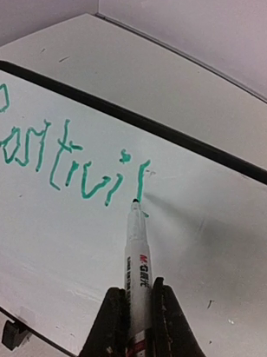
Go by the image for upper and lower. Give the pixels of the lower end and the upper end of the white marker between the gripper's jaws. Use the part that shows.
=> column 141, row 356 and column 135, row 199
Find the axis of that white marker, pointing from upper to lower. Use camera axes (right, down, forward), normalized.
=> (0.01, 0.40, -0.92)
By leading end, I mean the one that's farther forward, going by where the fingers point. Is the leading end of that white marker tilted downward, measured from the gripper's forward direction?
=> Yes.
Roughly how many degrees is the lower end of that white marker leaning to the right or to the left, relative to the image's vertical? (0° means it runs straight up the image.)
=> Right by 2 degrees.
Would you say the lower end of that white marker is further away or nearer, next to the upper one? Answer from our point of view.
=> Nearer.
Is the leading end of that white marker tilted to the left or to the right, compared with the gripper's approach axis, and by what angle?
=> Left by 1 degree.
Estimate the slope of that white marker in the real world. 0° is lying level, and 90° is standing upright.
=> 30 degrees.
